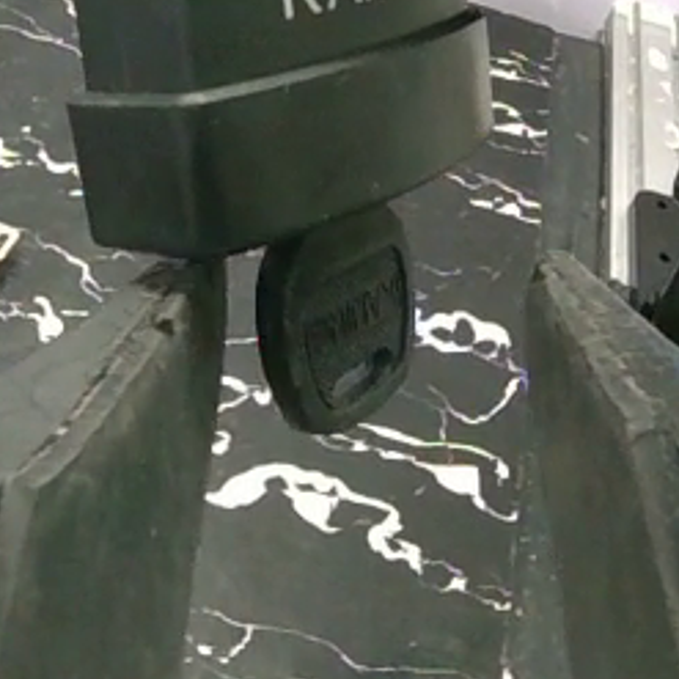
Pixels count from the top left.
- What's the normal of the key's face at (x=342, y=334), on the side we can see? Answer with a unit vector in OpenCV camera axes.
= x=0.68, y=0.35, z=-0.64
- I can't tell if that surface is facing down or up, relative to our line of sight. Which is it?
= Down
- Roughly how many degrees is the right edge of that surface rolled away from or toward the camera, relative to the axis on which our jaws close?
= 45° away
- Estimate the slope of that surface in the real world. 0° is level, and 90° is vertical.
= 65°
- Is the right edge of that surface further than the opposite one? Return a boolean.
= True
